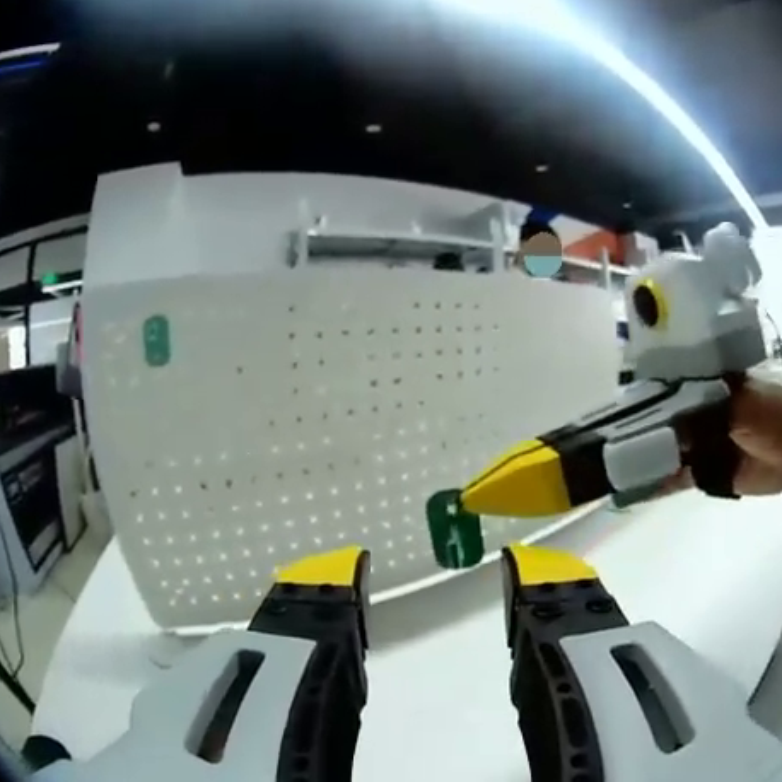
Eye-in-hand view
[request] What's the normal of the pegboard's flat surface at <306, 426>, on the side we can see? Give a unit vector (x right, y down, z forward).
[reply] x=0.38, y=0.09, z=-0.92
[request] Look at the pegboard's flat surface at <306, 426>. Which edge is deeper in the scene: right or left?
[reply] right
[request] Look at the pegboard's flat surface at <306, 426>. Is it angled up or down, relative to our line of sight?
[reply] down
